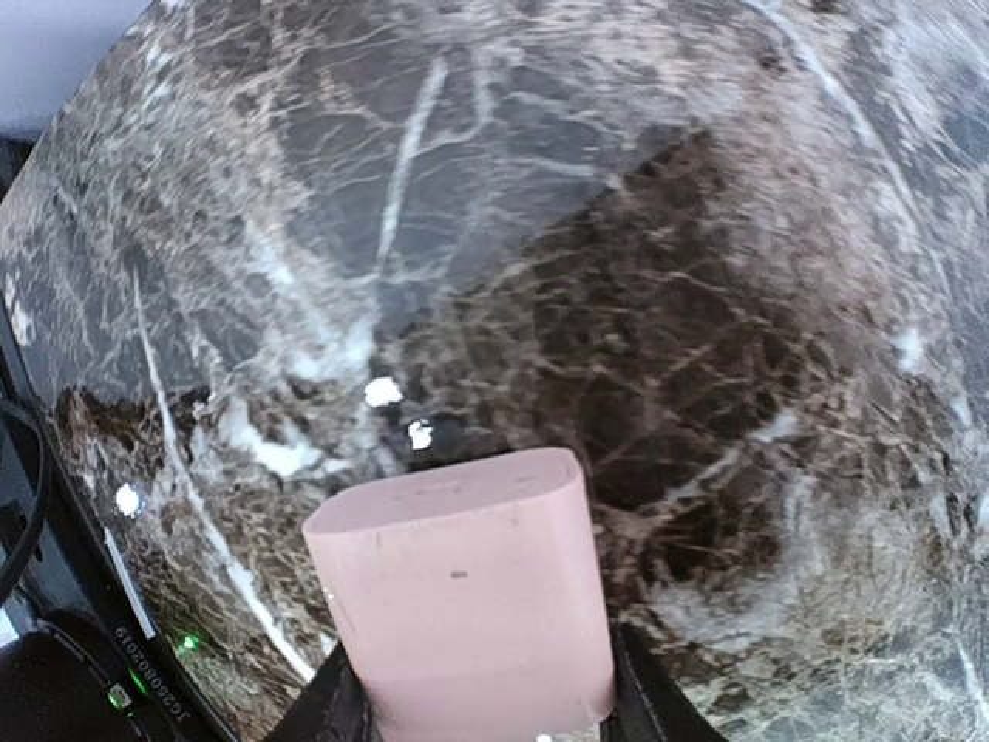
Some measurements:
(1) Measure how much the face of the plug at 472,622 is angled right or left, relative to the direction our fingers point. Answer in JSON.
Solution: {"direction": "left", "degrees": 3}
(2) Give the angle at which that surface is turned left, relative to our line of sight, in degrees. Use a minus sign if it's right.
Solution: 6
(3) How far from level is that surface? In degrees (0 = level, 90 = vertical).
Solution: 7°
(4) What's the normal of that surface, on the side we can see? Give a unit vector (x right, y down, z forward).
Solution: x=-0.04, y=0.06, z=-1.00
